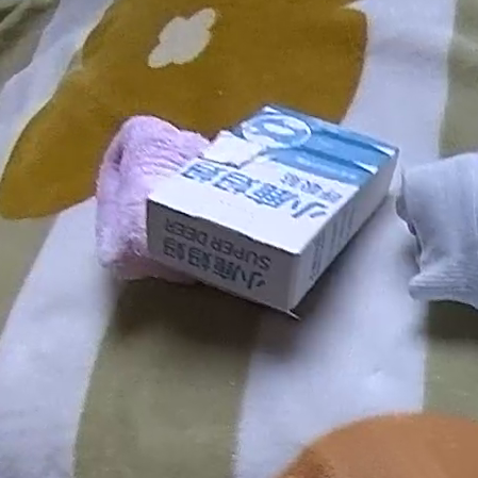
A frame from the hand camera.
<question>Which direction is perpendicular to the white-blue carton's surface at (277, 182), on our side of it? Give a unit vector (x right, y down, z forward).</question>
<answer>(0.03, -0.77, -0.63)</answer>
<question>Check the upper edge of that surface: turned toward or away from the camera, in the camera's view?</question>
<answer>Away</answer>
